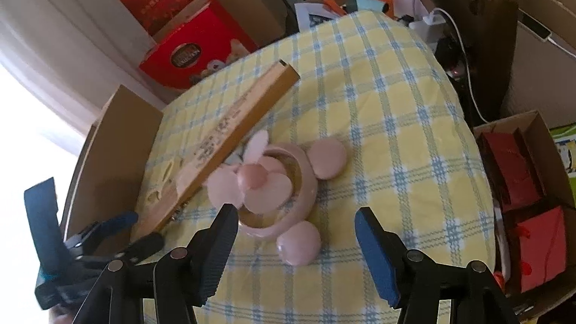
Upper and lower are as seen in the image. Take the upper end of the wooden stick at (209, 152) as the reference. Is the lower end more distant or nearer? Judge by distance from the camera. More distant.
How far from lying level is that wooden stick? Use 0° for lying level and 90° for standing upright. 6 deg.
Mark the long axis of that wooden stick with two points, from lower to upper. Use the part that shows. (138, 245) and (290, 65)
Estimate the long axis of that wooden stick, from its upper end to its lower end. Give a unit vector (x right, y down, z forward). x=-0.70, y=0.69, z=0.19
